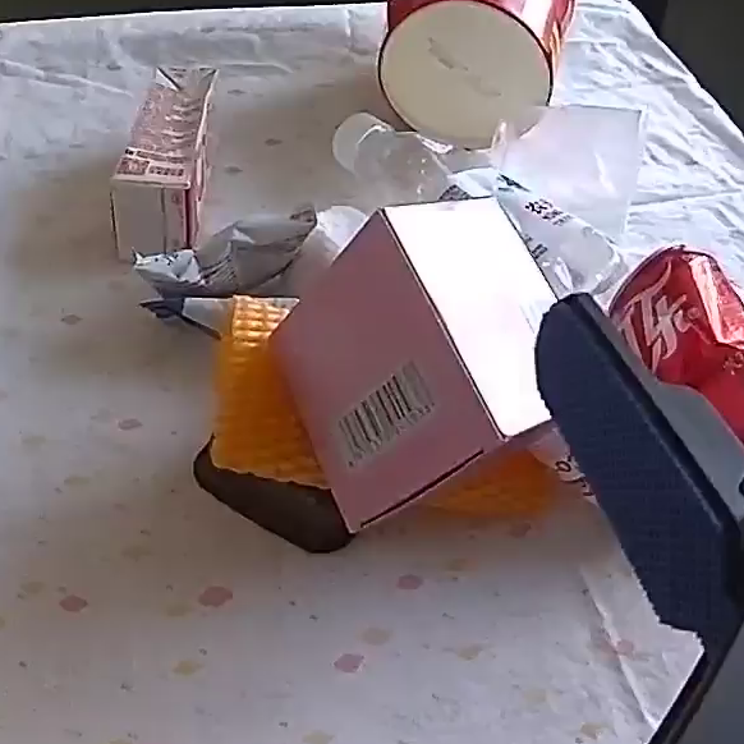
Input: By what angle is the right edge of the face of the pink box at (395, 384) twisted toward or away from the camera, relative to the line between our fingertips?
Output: 61° toward
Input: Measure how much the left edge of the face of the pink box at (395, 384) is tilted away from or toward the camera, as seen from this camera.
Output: 48° away
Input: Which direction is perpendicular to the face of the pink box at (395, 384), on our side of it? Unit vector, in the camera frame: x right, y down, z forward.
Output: [-0.75, 0.19, -0.64]
